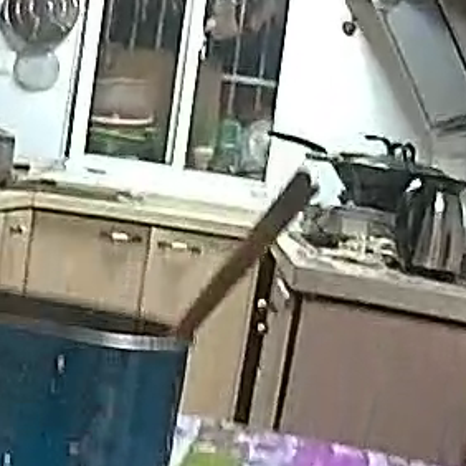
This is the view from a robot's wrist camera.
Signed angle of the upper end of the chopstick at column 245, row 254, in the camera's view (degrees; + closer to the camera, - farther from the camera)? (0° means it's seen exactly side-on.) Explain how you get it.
Ends: upper column 313, row 172; lower column 177, row 336
Axis, lower to upper (right, down, forward): (0.64, -0.77, -0.08)
Result: 5
